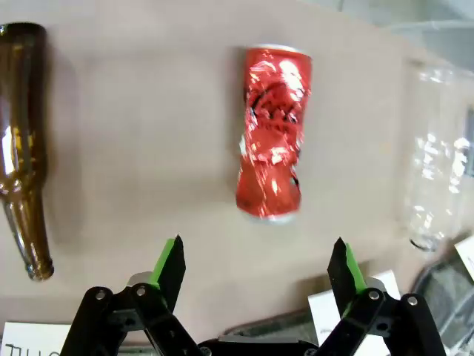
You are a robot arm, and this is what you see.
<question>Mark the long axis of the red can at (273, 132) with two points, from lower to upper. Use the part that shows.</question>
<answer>(264, 218) and (279, 46)</answer>
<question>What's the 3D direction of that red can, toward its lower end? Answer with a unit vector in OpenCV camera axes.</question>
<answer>(-0.06, 0.95, 0.32)</answer>
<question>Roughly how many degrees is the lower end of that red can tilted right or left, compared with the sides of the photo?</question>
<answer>5 deg left</answer>
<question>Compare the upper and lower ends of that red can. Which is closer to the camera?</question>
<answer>The upper end</answer>
